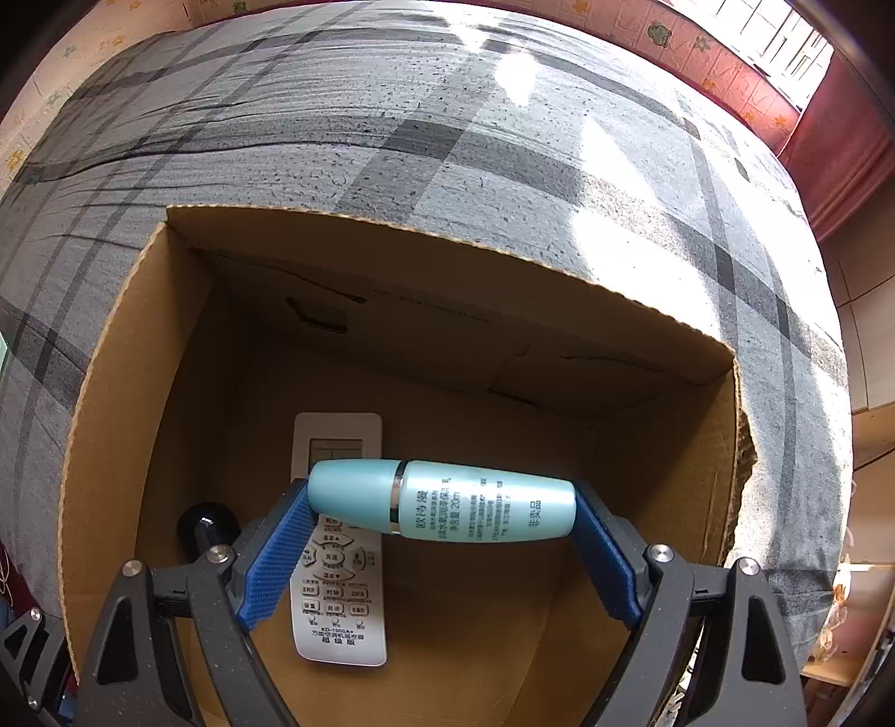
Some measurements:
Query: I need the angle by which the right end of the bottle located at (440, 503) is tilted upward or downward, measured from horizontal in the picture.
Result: 6° down
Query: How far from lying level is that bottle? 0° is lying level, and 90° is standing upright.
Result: 3°
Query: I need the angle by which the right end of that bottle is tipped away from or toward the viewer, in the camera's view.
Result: 1° away
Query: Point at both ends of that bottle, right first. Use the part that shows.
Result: (575, 510) and (307, 483)
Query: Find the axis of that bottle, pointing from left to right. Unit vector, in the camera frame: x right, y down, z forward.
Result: [1.00, 0.10, -0.01]
